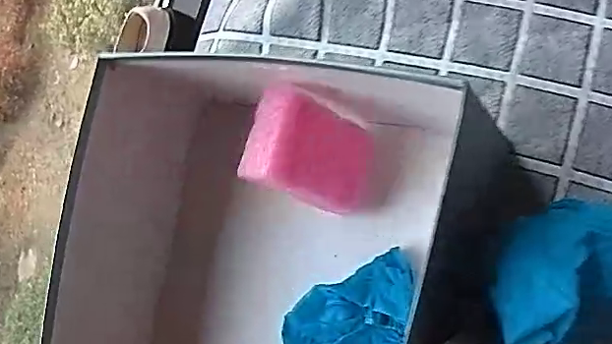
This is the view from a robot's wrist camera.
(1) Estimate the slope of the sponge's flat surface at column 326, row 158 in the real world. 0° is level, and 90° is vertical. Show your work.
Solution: Normal (right, down, forward): [0.71, 0.13, -0.69]
Up: [-0.47, -0.16, -0.87]
Result: 76 degrees
